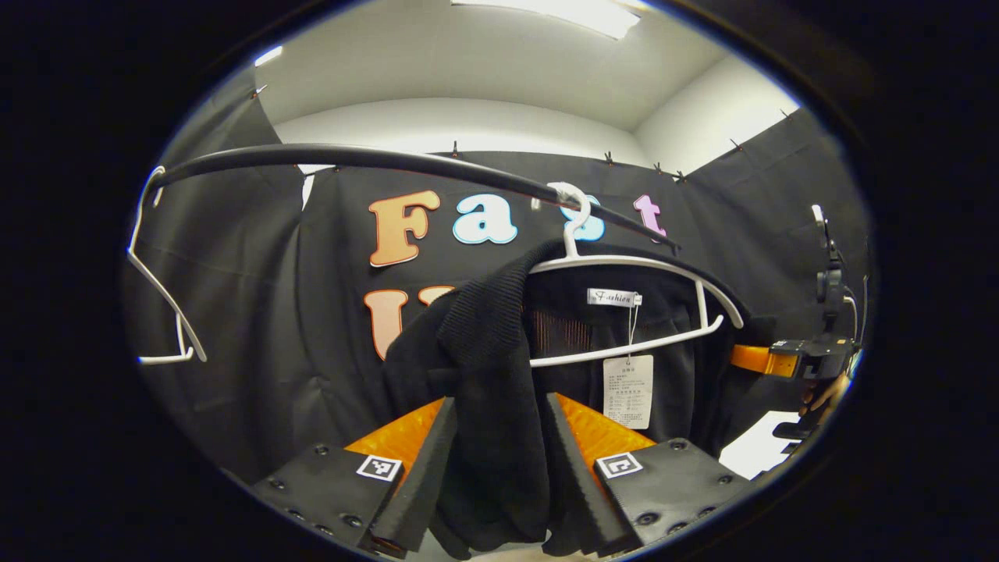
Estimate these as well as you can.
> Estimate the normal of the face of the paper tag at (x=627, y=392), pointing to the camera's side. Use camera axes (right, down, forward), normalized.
x=-0.31, y=-0.20, z=-0.93
